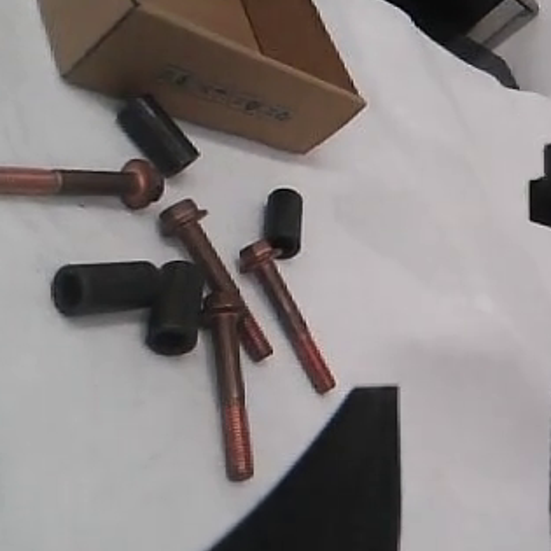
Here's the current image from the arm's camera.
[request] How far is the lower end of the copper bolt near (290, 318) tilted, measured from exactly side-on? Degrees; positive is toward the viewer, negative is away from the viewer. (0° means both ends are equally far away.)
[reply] 3
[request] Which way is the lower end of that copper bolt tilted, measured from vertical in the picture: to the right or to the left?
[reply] right
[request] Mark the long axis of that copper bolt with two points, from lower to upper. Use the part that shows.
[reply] (327, 391) and (252, 245)
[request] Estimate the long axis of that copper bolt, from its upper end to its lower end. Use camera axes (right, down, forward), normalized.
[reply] [0.45, 0.89, -0.10]
